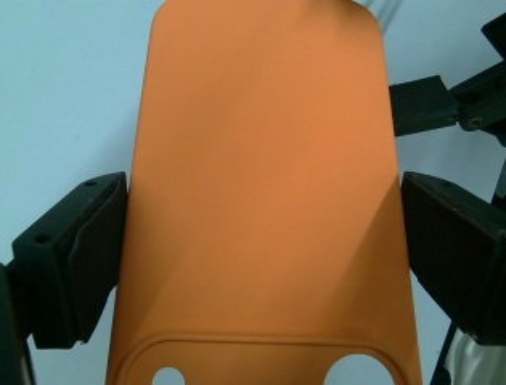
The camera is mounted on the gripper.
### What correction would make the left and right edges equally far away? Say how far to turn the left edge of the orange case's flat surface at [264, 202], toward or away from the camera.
Turn it away from the camera by 6°.

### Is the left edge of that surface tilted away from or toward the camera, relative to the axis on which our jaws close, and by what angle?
Toward by 3°.

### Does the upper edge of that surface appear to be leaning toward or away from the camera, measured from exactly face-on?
Away.

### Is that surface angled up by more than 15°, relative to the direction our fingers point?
Yes.

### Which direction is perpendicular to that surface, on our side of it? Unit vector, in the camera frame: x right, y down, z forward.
(0.08, -0.24, -0.97)

